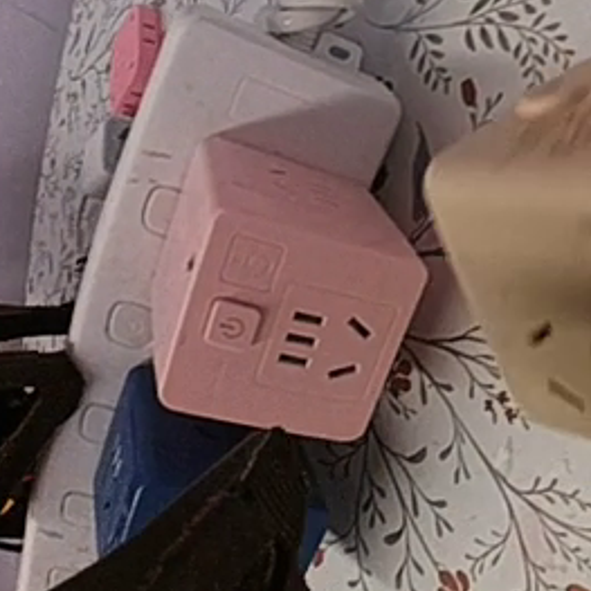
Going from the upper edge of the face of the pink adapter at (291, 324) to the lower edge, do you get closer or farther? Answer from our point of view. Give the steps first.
Normal (right, down, forward): [0.14, 0.45, -0.88]
Result: farther
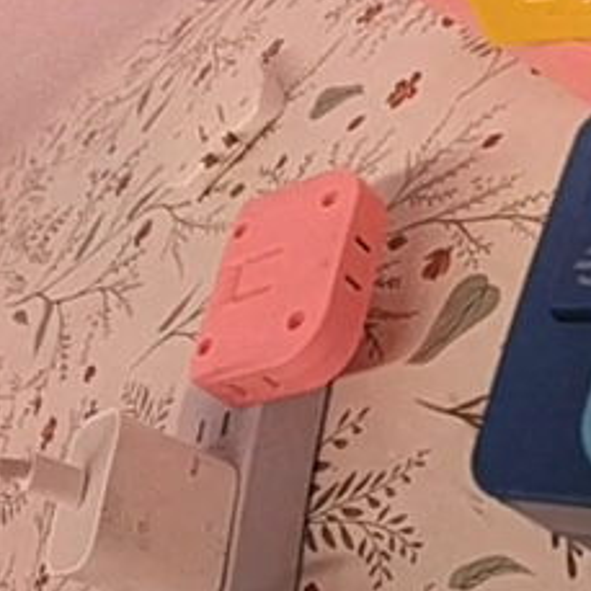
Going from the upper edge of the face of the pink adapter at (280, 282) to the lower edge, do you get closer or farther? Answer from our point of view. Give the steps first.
Normal (right, down, forward): [-0.64, -0.49, -0.59]
Result: closer
